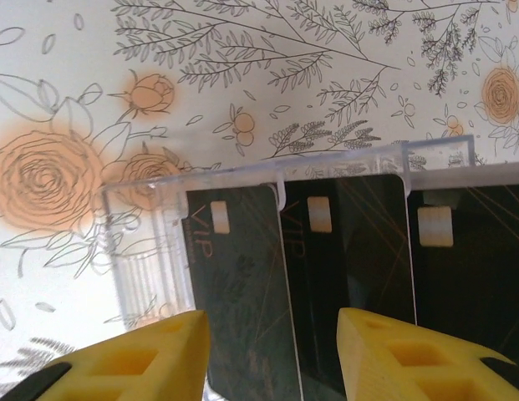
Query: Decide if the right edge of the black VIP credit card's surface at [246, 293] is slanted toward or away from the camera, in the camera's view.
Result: toward
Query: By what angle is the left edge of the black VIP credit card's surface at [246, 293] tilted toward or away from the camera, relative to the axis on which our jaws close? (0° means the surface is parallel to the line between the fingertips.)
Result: 34° away
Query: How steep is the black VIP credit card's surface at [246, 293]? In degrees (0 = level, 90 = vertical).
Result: 56°
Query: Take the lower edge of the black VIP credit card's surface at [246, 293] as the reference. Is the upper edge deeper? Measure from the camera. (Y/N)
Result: N
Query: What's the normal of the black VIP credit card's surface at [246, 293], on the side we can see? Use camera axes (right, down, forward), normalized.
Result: (-0.58, 0.21, -0.79)
